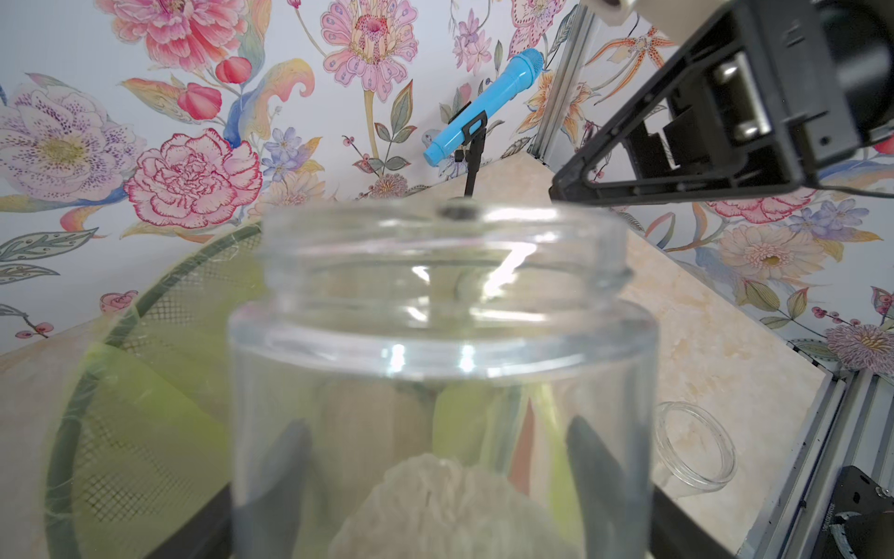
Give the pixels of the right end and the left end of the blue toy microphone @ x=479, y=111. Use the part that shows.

x=541, y=54 and x=426, y=161

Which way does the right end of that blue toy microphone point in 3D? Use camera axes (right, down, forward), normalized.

(0.72, -0.68, 0.12)

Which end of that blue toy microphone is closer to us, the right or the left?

left

